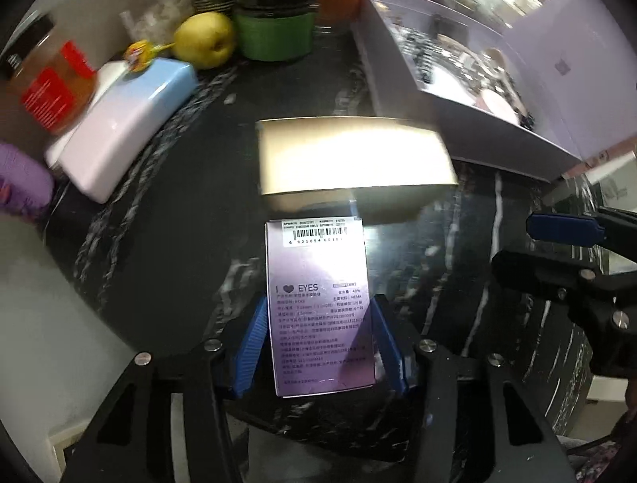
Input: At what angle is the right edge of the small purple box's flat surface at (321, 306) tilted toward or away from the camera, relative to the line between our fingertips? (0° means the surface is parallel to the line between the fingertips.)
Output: 5 degrees away from the camera
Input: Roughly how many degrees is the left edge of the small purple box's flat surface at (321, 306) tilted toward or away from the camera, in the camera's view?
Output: 7 degrees toward the camera
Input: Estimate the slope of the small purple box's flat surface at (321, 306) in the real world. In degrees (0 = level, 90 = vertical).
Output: 0 degrees
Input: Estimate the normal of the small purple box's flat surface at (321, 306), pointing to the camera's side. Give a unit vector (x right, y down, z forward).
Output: x=0.11, y=-0.23, z=-0.97
